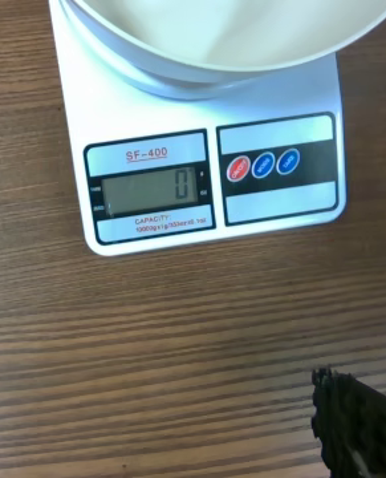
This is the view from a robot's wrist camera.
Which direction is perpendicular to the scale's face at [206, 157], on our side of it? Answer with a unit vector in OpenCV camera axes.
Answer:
x=0.23, y=0.15, z=-0.96
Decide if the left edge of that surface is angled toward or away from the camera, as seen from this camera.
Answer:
Toward the camera
